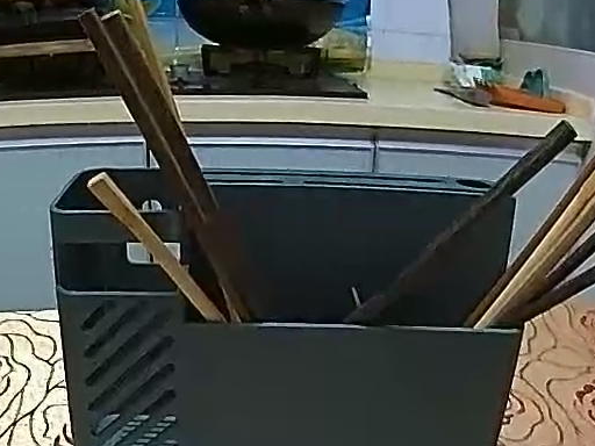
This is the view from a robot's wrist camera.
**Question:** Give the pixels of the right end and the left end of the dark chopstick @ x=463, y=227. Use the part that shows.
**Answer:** x=570, y=124 and x=351, y=328

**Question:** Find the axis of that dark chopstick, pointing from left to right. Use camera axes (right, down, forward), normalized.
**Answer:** (0.60, -0.66, -0.46)

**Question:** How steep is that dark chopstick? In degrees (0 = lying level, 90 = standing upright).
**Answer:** 51°

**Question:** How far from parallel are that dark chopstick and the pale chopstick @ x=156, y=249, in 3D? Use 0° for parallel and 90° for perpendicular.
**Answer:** 66°

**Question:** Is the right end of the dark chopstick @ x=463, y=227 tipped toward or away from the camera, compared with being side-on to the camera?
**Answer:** Toward

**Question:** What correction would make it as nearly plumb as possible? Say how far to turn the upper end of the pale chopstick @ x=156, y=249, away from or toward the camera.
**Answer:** Turn it 13° away from the camera

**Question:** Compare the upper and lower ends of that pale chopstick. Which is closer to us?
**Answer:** Upper

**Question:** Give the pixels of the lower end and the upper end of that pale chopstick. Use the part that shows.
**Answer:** x=219, y=324 and x=93, y=175

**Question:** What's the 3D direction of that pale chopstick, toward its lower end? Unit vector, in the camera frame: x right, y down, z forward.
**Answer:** (0.48, 0.72, 0.51)

